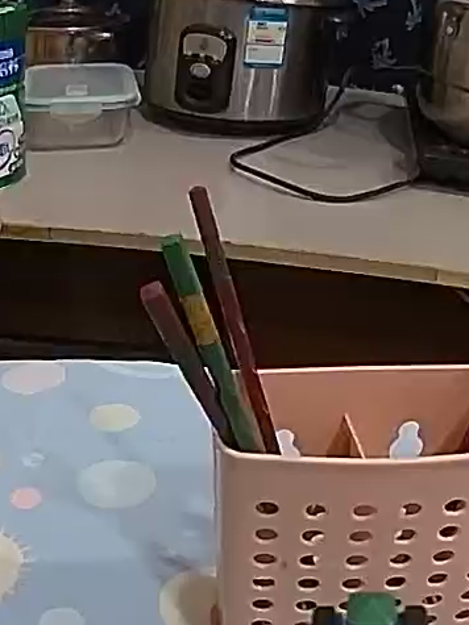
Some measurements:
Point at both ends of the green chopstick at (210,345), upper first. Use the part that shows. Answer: (168,236) and (253,454)
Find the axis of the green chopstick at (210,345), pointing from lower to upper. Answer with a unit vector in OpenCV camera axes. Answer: (-0.31, -0.85, -0.43)
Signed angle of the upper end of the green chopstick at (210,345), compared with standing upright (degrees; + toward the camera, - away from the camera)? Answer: -2
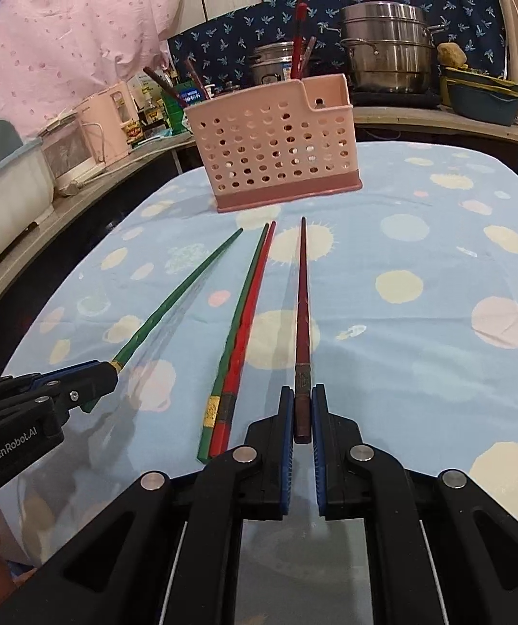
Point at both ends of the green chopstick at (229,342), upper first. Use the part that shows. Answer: (267,224) and (199,462)
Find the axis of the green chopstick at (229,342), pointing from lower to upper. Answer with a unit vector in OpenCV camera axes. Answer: (0.17, -0.71, 0.68)
